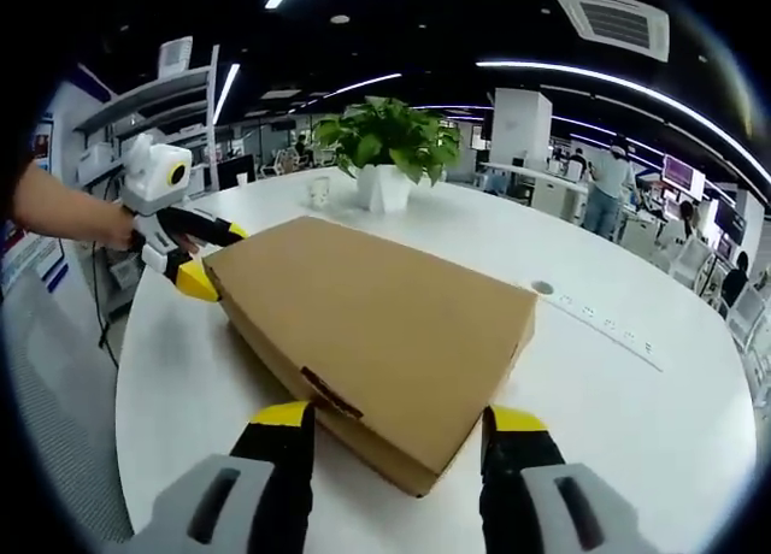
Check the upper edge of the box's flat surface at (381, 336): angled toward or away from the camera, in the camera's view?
Away from the camera
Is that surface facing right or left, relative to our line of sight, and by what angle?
2° left
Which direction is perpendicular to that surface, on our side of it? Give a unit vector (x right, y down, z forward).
[-0.01, -0.85, -0.52]
